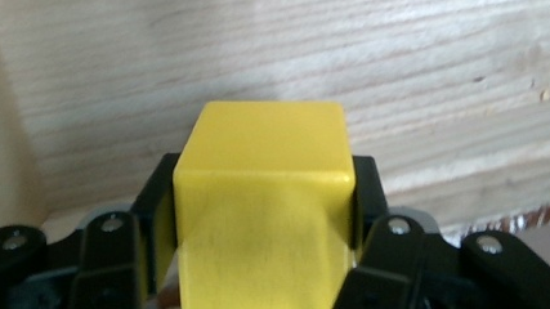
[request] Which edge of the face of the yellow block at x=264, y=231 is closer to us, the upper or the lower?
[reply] The upper edge.
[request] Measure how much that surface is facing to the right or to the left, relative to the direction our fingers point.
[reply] 0°.
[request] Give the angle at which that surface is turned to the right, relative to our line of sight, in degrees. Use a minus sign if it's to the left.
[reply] -4
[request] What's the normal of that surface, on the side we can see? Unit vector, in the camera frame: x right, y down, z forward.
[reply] [-0.04, 0.39, -0.92]
